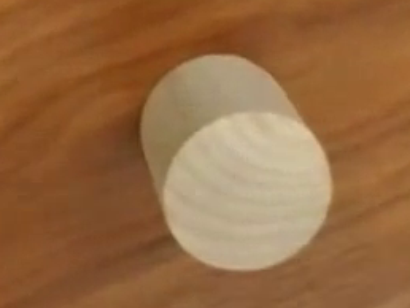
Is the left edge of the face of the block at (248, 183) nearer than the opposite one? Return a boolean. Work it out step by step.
Normal (right, down, forward): x=0.15, y=0.40, z=-0.91
Result: true
